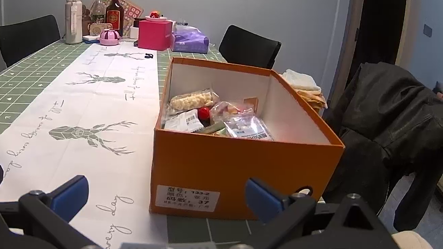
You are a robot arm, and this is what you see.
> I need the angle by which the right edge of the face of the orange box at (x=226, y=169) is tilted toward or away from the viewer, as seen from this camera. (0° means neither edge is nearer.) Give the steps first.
Normal (right, down, forward): x=0.13, y=0.46, z=-0.88
Result: away by 10 deg
